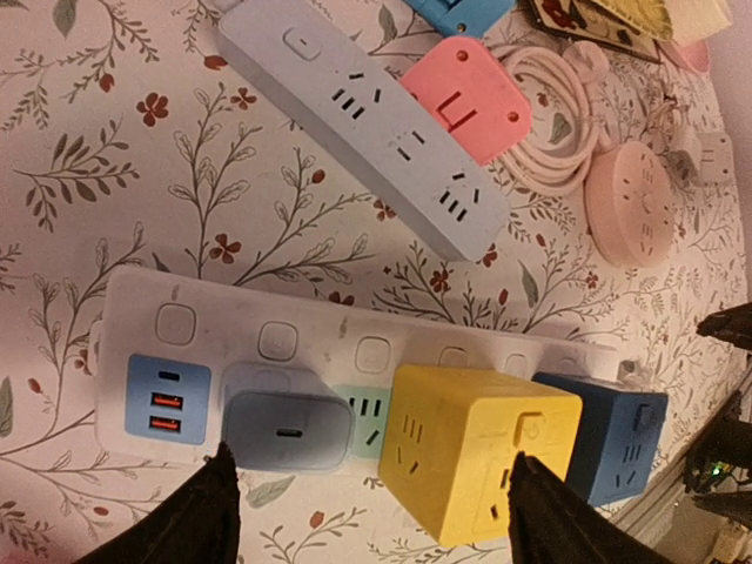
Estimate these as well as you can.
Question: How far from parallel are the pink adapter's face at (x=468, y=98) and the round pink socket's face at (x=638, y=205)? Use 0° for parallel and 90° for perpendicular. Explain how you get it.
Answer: Normal (right, down, forward): x=-0.34, y=0.62, z=-0.71
Other normal: x=0.37, y=0.00, z=-0.93
Result: 58°

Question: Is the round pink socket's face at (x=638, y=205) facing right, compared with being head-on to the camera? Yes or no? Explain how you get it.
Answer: Normal (right, down, forward): x=0.37, y=0.00, z=-0.93
Result: yes

